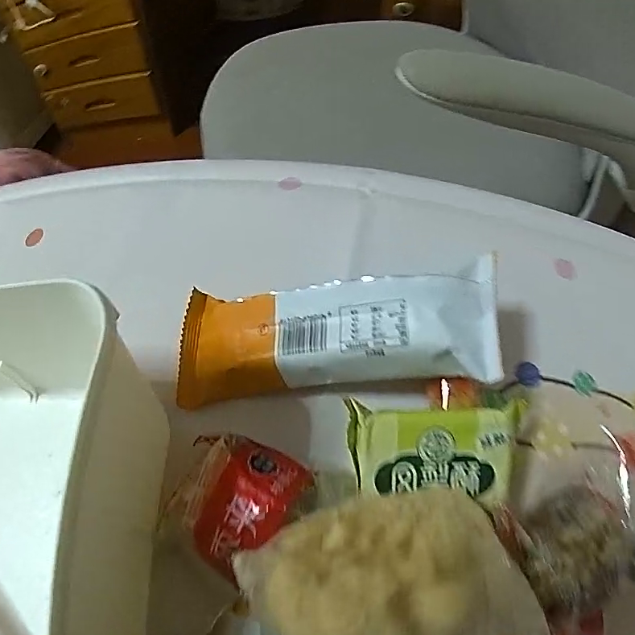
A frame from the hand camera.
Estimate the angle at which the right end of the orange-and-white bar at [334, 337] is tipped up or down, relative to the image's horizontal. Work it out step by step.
Ends: right [499, 324]; left [171, 365]
Result: 7 degrees up
